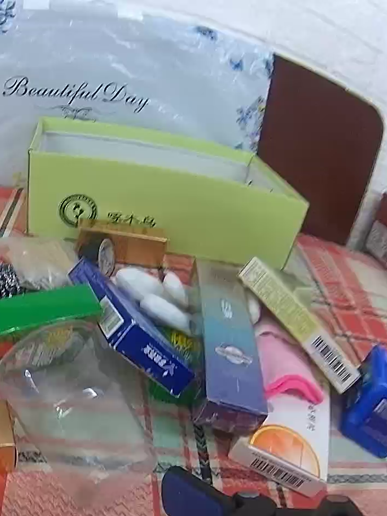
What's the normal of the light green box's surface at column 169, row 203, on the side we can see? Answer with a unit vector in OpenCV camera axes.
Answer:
x=0.20, y=0.53, z=-0.82
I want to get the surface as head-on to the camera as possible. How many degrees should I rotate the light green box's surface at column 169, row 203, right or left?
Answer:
turn it left by 11°
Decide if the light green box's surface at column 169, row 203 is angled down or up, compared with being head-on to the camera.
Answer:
down
